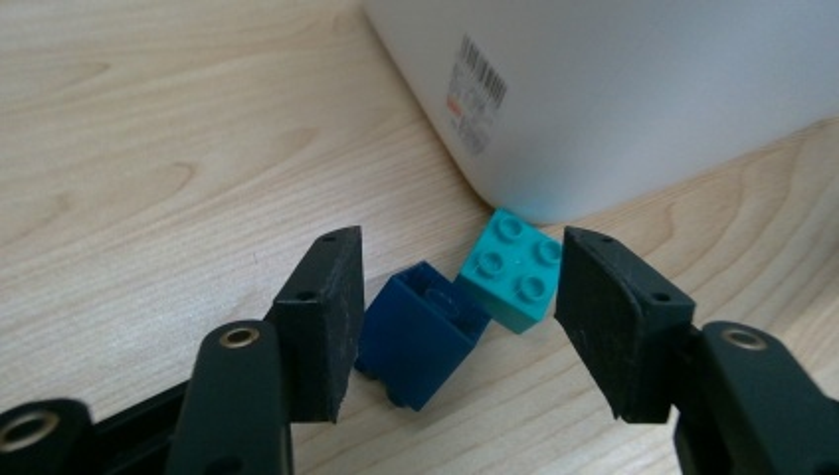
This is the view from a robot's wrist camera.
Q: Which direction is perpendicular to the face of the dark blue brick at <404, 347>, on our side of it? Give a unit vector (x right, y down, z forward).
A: x=-0.29, y=0.14, z=-0.95
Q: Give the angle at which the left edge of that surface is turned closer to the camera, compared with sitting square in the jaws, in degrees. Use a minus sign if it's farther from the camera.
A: -17
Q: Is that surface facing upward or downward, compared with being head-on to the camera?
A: Downward
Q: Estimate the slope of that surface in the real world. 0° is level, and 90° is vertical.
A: 43°
